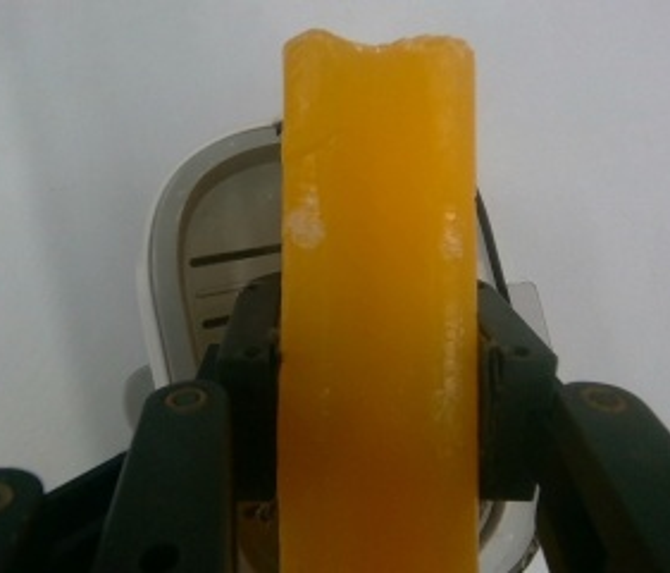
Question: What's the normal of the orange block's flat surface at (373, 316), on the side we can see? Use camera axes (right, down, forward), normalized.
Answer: x=-0.02, y=-0.03, z=-1.00

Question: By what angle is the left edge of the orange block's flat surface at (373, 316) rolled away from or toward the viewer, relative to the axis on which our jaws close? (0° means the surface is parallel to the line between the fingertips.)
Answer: 3° away.

